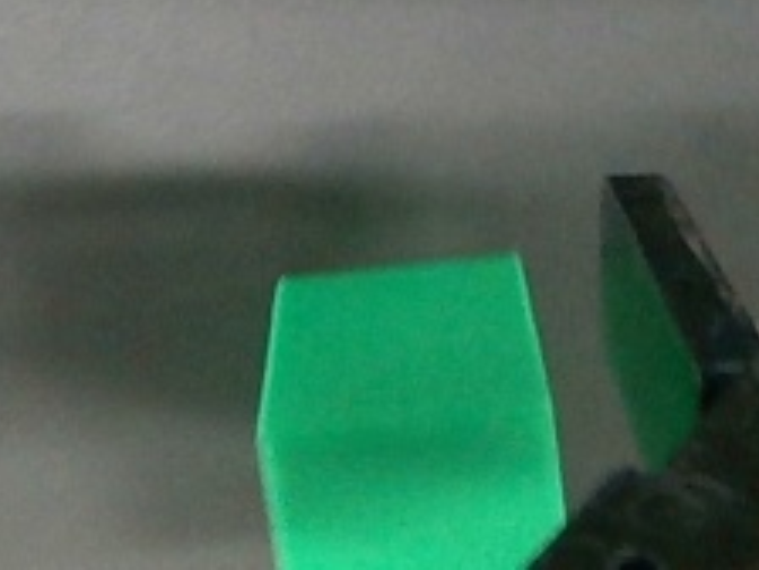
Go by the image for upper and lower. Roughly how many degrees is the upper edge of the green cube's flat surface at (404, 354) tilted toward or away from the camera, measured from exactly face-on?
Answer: Away by 54 deg
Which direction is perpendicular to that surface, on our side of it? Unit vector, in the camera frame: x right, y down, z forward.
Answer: [-0.09, -0.83, -0.54]
